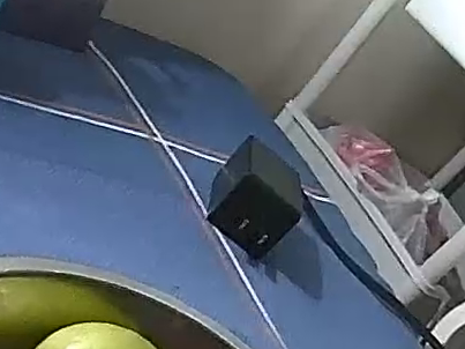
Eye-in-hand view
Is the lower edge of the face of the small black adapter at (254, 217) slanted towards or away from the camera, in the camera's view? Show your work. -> Normal (right, down, forward): [-0.04, 0.33, -0.94]
Result: away from the camera
